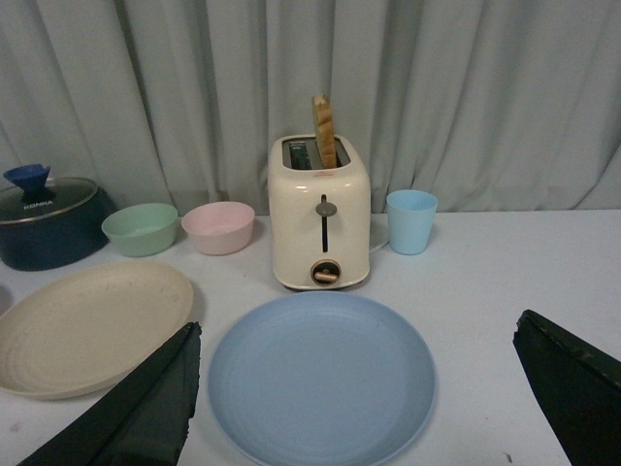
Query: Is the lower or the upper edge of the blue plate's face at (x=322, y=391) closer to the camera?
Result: lower
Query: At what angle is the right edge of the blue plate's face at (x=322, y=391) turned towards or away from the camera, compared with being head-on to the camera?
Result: 0°
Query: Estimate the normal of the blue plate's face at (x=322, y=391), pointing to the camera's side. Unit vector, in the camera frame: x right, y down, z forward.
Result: (-0.01, -0.86, -0.50)
